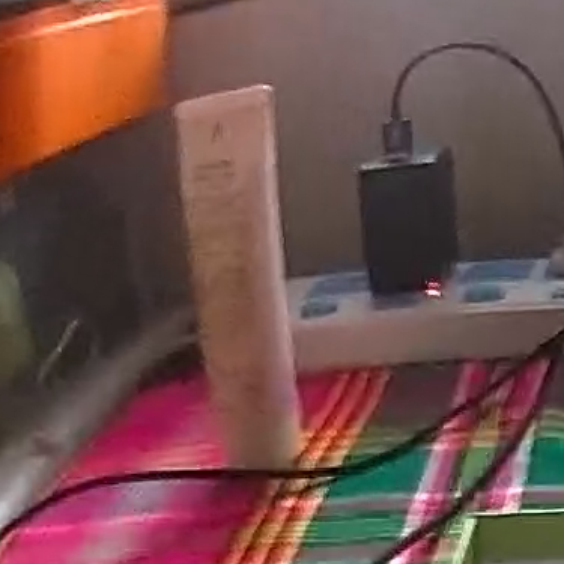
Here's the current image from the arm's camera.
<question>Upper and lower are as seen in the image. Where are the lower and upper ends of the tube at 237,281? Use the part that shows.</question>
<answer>267,472 and 224,91</answer>
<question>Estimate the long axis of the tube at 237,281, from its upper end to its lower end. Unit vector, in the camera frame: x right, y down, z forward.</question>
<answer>(0.16, 0.97, 0.18)</answer>
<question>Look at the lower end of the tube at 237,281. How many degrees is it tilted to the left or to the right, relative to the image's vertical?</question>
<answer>right by 6°</answer>
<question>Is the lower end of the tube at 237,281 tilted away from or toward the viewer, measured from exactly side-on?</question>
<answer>away</answer>
